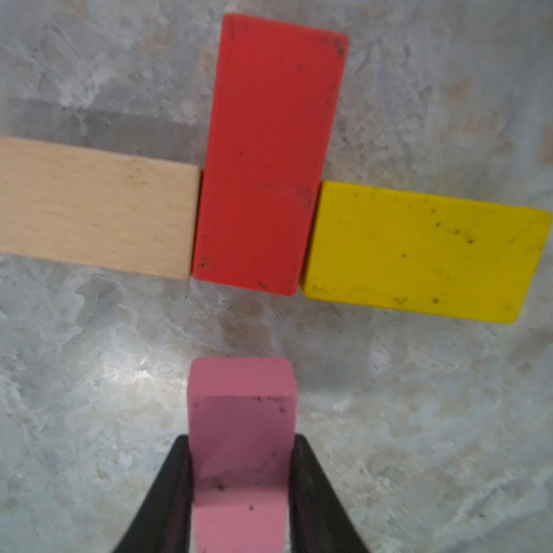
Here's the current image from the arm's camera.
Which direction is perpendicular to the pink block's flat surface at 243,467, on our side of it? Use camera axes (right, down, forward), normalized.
[0.13, 0.25, -0.96]
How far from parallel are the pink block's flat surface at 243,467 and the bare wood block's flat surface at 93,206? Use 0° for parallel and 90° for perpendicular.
3°.
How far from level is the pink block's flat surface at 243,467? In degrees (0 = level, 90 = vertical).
2°.
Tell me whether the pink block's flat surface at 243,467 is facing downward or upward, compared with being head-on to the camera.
Down.
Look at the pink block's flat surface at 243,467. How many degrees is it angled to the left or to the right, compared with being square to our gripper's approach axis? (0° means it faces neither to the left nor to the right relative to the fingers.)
2° right.
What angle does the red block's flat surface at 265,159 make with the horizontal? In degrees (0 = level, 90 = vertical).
1°.
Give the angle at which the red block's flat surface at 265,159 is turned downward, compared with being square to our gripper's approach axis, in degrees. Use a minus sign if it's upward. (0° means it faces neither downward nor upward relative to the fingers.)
-12
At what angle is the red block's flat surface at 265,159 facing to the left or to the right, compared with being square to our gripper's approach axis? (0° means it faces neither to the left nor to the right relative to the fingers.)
1° left.
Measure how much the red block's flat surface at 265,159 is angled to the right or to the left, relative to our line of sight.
3° right.
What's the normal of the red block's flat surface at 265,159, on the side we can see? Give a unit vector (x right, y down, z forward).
[0.08, 0.26, -0.96]
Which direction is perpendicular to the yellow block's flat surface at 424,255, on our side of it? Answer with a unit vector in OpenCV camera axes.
[0.08, 0.26, -0.96]
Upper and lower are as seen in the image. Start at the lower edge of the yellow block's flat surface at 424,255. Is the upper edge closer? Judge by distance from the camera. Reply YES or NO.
YES
